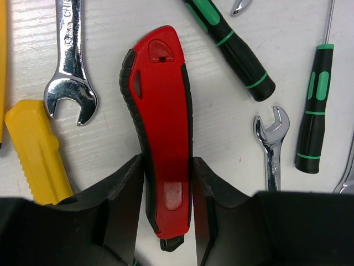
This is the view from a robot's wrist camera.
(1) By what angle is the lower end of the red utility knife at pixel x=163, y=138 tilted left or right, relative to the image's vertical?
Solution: 5° right
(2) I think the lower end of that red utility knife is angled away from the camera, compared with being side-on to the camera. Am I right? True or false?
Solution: True
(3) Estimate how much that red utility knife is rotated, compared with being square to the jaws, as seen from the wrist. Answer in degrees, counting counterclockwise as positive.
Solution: 5
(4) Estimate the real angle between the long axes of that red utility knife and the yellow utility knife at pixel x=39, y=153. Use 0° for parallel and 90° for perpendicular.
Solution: 8°
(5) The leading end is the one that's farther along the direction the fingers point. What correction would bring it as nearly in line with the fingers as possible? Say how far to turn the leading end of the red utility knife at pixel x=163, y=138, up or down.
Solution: Turn it 59° down
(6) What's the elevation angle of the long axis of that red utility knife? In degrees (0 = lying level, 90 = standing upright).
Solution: 1°
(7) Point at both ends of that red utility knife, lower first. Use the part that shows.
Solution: x=173, y=250 and x=153, y=26
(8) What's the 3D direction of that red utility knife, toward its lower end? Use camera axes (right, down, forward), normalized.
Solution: x=0.06, y=0.95, z=0.31
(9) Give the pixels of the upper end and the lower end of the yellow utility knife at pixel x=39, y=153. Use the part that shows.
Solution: x=19, y=100 and x=57, y=203
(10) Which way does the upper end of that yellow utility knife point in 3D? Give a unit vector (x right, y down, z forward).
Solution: x=-0.18, y=-0.95, z=-0.25
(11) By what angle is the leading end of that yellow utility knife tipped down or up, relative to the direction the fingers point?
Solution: 55° up
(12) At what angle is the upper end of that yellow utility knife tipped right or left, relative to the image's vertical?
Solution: 20° left
